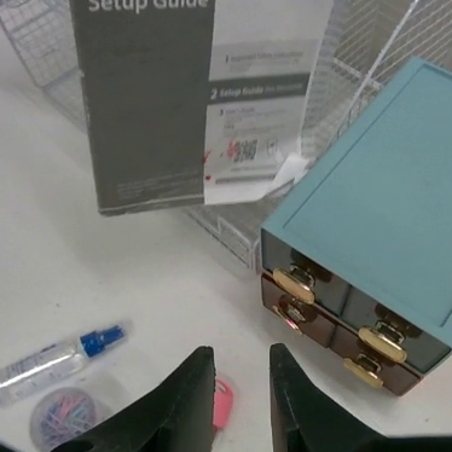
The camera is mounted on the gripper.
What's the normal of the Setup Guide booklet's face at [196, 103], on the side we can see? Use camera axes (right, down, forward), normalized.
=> x=0.41, y=0.61, z=-0.68
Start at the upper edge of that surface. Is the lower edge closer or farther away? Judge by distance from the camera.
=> Farther away
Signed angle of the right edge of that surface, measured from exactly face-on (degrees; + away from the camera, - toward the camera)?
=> 23
